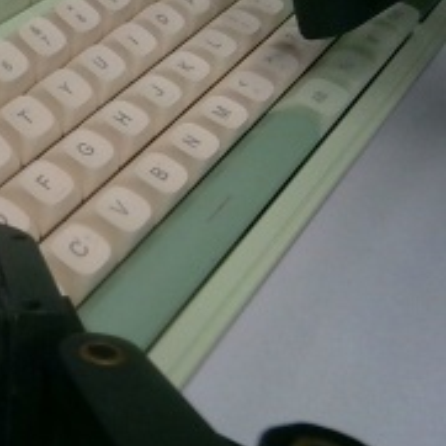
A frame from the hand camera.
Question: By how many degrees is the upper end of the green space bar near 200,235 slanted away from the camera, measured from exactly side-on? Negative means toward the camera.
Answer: 47

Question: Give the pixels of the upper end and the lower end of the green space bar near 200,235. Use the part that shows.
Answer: 308,109 and 106,343

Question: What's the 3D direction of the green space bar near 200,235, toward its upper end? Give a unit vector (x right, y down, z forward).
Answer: [0.41, -0.56, 0.72]

